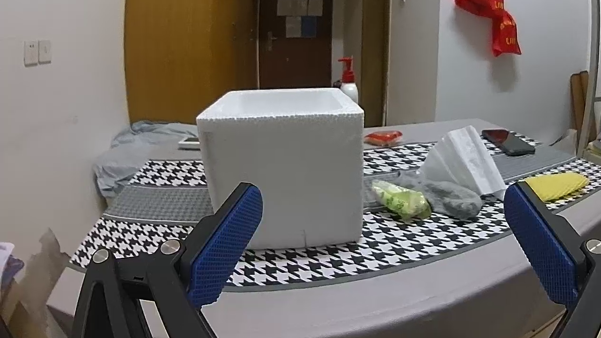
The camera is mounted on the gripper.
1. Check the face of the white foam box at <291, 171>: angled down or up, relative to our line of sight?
Down
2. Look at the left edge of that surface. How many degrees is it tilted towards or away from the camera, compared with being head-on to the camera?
4° towards
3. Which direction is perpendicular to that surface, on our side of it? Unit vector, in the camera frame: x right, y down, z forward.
x=0.10, y=0.39, z=-0.91
